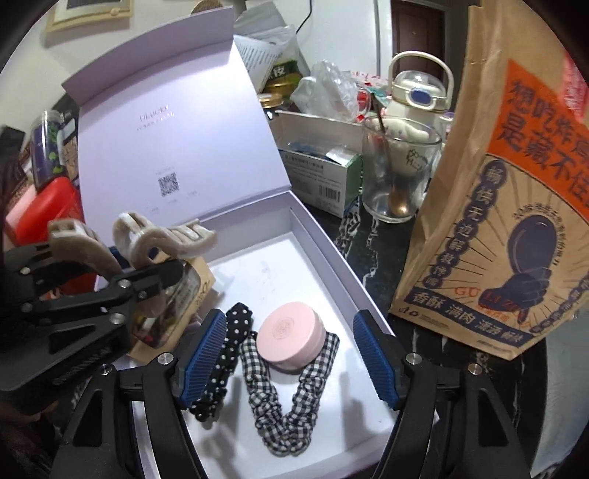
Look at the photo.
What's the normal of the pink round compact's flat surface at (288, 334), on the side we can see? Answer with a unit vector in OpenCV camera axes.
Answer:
[-0.46, -0.64, -0.61]
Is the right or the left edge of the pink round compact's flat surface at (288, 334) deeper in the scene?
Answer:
left
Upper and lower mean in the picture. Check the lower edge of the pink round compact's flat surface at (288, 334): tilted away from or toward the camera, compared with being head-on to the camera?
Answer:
toward
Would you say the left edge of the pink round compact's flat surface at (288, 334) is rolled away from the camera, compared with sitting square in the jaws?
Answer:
yes
